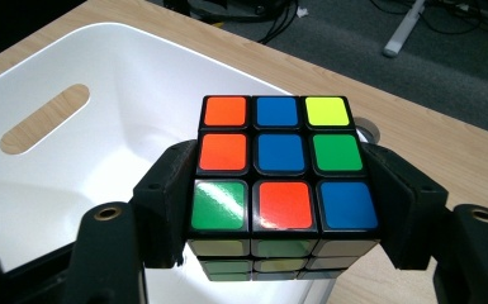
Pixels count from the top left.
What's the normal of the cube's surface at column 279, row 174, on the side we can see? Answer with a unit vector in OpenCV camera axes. (-0.03, -0.55, -0.83)
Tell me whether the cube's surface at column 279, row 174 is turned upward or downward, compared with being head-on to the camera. Upward.
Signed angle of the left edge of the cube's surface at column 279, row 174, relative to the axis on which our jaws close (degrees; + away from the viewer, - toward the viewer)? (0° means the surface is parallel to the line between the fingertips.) 0
